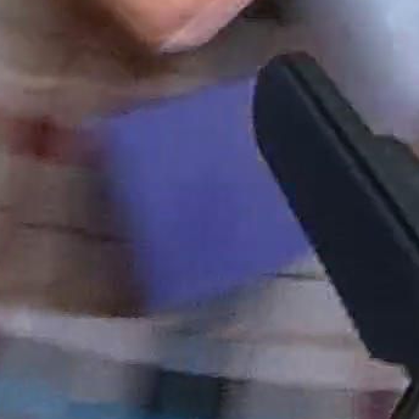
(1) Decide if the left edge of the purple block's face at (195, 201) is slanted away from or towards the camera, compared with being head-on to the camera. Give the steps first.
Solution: Normal (right, down, forward): [0.30, -0.29, -0.91]
Result: towards
